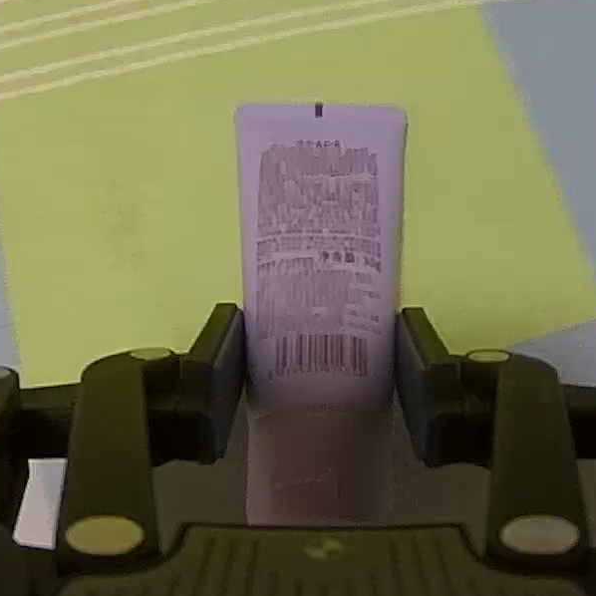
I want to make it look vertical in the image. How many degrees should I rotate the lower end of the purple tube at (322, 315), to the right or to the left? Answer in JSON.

{"turn": "none", "degrees": 0}

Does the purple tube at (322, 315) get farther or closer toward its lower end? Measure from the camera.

Farther

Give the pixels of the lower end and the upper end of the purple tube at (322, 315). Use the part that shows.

(323, 525) and (320, 104)

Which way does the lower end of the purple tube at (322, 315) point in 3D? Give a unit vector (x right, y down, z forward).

(0.01, 0.97, 0.23)

